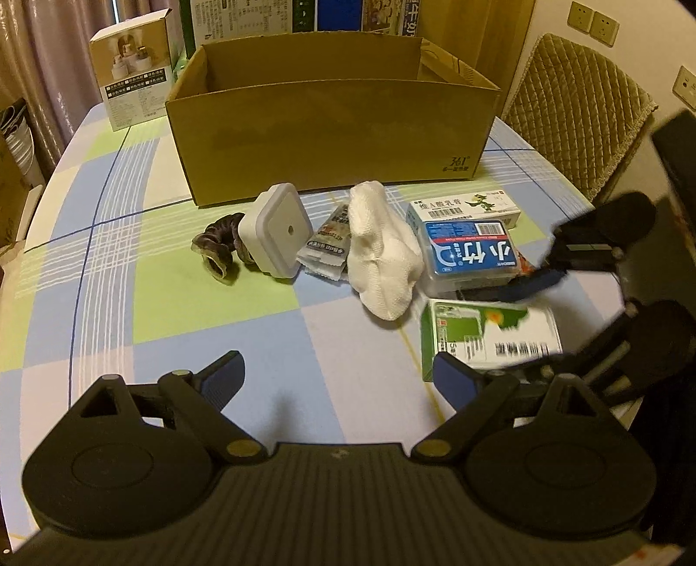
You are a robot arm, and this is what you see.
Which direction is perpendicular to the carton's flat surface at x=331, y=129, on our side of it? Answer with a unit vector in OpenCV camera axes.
[0.23, 0.83, -0.51]
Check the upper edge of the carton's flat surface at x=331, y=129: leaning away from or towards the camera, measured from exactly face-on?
towards the camera
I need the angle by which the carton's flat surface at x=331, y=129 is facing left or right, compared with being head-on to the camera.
right by 13 deg
